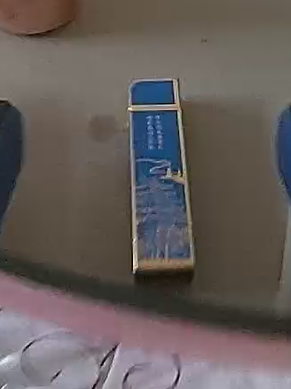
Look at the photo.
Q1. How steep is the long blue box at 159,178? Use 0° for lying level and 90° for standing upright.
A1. 1°

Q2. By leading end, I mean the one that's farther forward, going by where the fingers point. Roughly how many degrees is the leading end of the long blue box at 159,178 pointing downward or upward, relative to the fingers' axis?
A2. 26° up

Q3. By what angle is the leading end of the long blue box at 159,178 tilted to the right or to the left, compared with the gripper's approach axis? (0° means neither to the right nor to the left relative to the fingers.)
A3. 2° left

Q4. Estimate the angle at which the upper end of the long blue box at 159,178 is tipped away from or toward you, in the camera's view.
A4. 29° away

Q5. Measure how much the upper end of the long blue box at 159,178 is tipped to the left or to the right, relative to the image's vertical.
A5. 3° left

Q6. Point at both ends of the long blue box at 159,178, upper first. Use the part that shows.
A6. 153,79 and 164,277

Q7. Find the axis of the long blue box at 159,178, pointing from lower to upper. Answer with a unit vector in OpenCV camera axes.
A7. [-0.03, -0.89, 0.45]

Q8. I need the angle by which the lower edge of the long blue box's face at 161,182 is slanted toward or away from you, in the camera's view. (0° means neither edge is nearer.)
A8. 28° toward

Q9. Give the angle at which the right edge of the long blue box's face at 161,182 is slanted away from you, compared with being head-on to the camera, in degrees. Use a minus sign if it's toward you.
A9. 2

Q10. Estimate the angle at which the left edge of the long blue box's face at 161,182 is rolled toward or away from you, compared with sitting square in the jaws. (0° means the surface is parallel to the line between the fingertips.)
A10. 1° toward

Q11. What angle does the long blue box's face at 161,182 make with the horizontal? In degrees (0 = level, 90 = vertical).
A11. 1°

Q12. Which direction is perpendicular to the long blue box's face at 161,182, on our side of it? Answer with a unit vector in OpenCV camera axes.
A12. [0.02, -0.45, -0.90]

